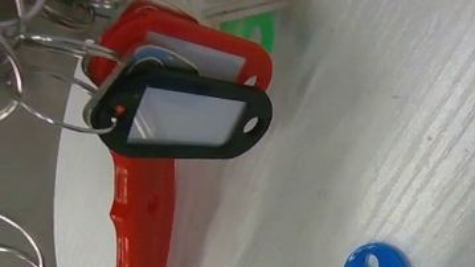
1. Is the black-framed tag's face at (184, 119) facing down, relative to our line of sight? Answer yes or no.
Yes.
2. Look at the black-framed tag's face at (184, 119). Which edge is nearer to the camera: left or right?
The left edge.
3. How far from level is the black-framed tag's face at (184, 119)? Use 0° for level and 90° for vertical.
84 deg.
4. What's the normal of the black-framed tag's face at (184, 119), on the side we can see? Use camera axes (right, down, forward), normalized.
(0.51, 0.62, -0.59)
